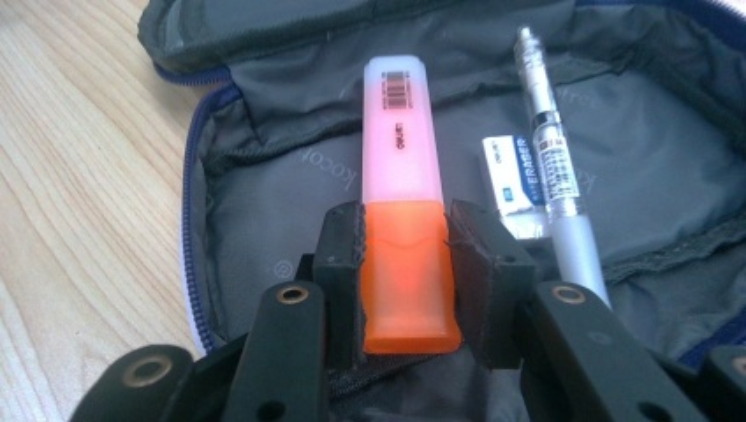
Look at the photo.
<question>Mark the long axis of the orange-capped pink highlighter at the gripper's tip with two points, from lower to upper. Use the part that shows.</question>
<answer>(410, 353) and (393, 55)</answer>
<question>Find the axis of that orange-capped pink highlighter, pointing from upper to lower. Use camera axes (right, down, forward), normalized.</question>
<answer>x=0.01, y=0.88, z=-0.48</answer>
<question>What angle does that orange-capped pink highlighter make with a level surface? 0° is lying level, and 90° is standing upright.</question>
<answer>3 degrees</answer>
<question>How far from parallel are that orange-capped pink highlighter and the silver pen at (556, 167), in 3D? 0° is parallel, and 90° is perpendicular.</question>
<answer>3 degrees</answer>
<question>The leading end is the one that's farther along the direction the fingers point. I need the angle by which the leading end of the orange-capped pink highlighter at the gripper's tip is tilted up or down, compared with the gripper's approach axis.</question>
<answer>up by 44 degrees</answer>
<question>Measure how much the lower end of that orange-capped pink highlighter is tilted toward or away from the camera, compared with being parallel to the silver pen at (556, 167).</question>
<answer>toward the camera by 3 degrees</answer>
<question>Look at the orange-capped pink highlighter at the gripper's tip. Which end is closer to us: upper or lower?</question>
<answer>the lower end</answer>
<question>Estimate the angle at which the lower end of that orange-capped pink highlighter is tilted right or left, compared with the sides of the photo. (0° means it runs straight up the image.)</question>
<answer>right by 3 degrees</answer>
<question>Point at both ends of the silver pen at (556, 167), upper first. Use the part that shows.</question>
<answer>(522, 27) and (588, 307)</answer>
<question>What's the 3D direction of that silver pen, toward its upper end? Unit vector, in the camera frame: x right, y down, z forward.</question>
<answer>x=0.01, y=-0.90, z=0.44</answer>
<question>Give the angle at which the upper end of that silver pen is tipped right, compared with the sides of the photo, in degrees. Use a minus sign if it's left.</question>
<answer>-13</answer>
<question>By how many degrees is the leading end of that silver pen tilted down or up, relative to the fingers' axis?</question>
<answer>up by 47 degrees</answer>
